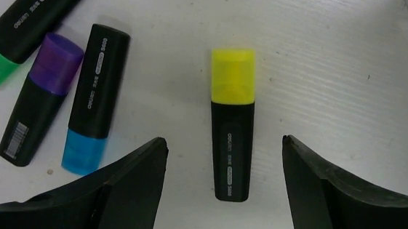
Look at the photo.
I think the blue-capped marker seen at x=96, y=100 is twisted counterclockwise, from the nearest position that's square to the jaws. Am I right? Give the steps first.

Ends: upper x=114, y=28; lower x=77, y=174
Axis, lower to upper (right, down, forward): [0.32, -0.90, -0.30]
Fingers: [0.06, -0.79, 0.61]
Result: nope

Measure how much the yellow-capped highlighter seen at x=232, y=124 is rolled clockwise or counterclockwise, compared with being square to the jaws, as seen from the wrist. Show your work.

Ends: upper x=235, y=49; lower x=230, y=201
Axis, lower to upper (right, down, forward): [0.00, -0.94, -0.33]
Fingers: [0.06, -0.79, 0.61]
Result: 3° CW

